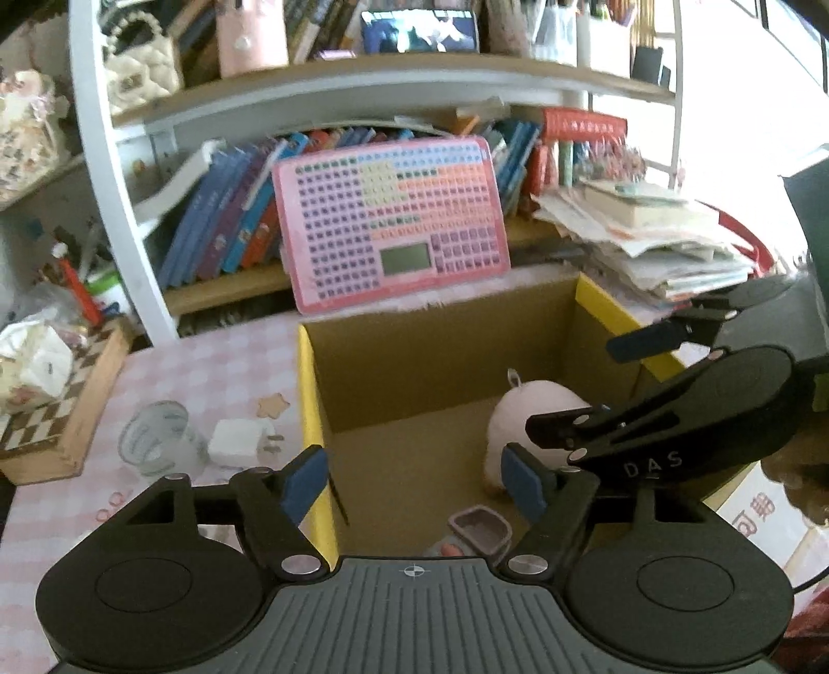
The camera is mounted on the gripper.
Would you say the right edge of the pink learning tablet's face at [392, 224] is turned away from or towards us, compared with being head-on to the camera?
Away.
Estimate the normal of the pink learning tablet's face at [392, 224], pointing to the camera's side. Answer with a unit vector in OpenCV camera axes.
x=0.26, y=0.15, z=-0.95
